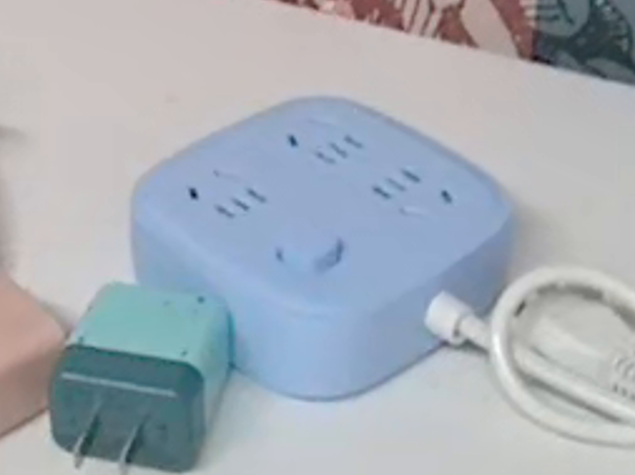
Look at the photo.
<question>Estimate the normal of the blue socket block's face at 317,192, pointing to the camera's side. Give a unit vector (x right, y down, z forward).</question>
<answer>x=0.02, y=-0.81, z=-0.59</answer>
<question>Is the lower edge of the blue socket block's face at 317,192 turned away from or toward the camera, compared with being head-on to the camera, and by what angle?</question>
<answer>toward by 55 deg</answer>
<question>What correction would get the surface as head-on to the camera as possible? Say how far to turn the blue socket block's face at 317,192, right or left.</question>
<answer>turn it left by 2 deg</answer>
